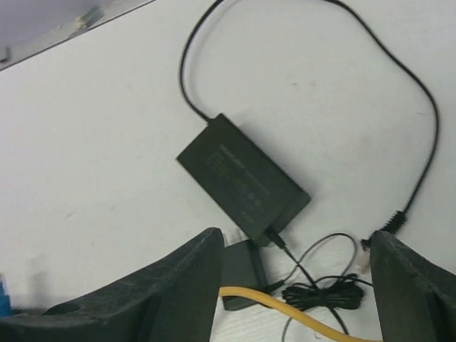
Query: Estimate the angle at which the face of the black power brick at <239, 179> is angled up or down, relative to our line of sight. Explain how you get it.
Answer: Normal (right, down, forward): (-0.38, -0.27, -0.89)
Result: 16 degrees up
